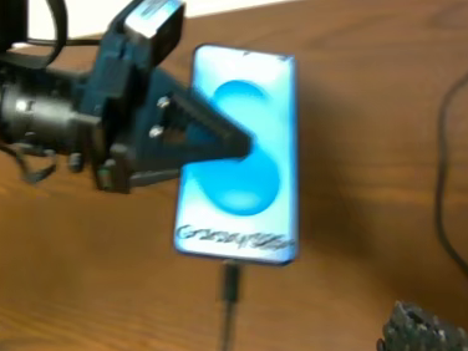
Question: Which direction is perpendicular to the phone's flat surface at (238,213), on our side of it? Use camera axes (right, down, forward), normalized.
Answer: [0.16, -0.42, -0.89]

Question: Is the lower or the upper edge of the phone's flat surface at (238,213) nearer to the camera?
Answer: lower

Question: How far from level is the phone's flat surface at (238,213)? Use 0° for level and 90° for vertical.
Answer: 24°

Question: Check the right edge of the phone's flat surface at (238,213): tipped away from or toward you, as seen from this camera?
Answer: away

